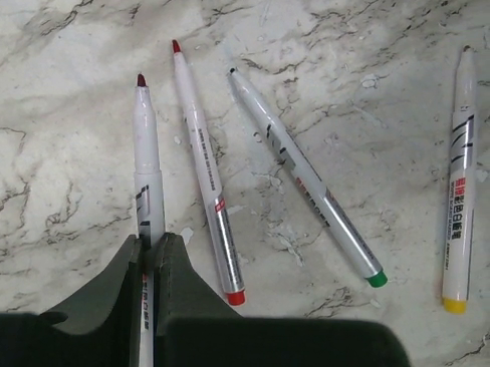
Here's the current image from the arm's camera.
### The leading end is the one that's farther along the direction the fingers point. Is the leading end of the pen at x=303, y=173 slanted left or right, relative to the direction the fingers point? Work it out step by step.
Ends: upper x=230, y=70; lower x=381, y=286
Axis, lower to upper (right, down, forward): (-0.57, -0.81, -0.12)
Fingers: (-0.13, -0.75, 0.65)
Result: Left

